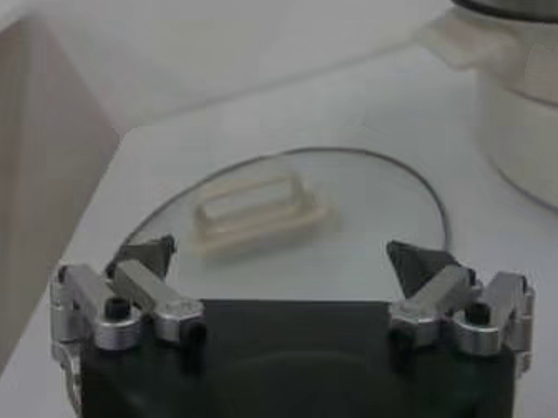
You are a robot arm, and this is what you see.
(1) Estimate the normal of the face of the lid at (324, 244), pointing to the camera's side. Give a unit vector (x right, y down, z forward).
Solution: [-0.27, -0.77, -0.58]
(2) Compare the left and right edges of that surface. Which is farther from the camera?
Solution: the left edge
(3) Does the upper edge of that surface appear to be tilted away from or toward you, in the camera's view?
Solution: away
